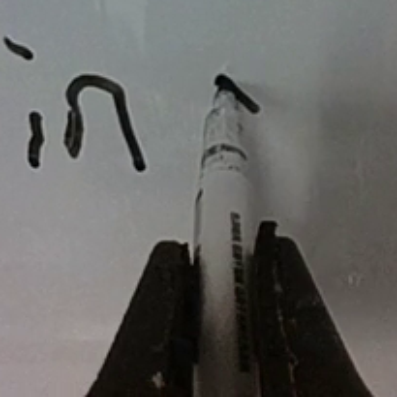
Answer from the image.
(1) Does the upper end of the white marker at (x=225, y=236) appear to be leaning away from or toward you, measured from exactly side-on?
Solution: Away
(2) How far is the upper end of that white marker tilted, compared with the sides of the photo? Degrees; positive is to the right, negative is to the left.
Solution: -1
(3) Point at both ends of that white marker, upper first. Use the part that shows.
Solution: (x=223, y=76) and (x=226, y=396)
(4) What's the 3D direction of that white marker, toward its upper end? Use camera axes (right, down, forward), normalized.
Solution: x=0.03, y=-0.56, z=0.83
